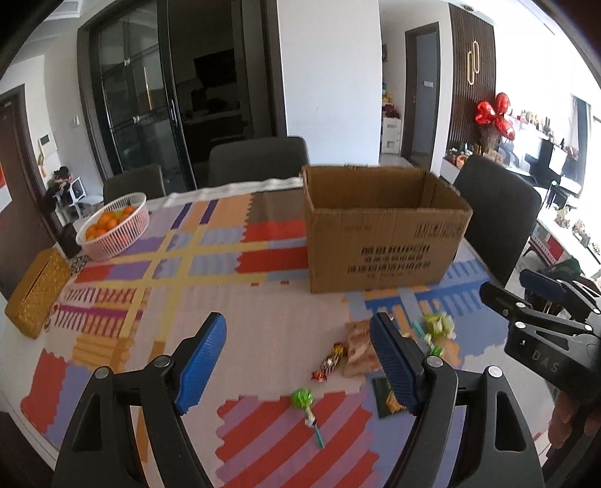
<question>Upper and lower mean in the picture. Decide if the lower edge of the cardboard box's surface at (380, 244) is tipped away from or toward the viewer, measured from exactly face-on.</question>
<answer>away from the viewer</answer>
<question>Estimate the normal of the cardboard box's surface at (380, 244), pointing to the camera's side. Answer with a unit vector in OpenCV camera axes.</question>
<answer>[0.01, 0.65, -0.76]</answer>
